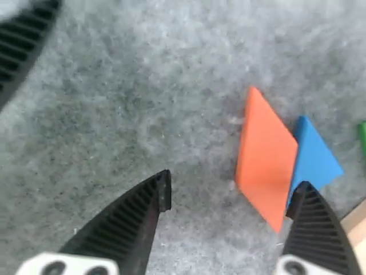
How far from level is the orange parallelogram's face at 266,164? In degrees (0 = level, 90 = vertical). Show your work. Normal (right, down, forward): [-0.01, 0.25, -0.97]
Up: [0.01, 0.23, -0.97]
Result: 2 degrees.
